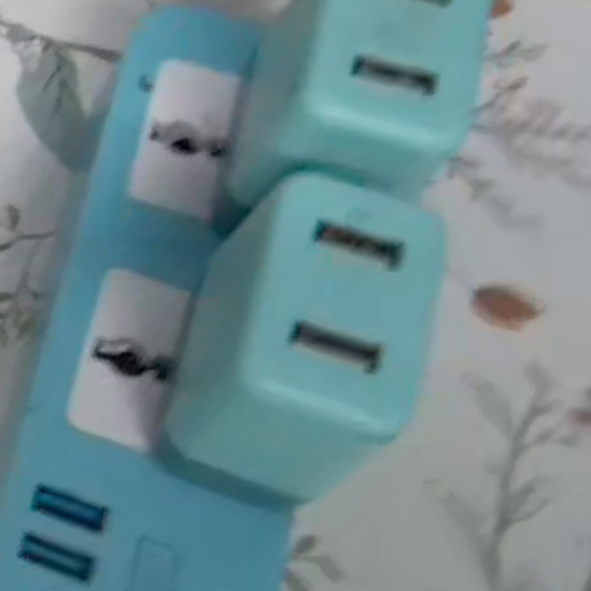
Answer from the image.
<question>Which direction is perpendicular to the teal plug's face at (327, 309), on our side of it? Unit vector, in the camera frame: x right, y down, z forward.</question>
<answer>(0.35, -0.39, -0.85)</answer>
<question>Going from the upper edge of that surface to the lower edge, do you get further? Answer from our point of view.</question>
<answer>no</answer>
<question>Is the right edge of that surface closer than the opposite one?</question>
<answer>no</answer>
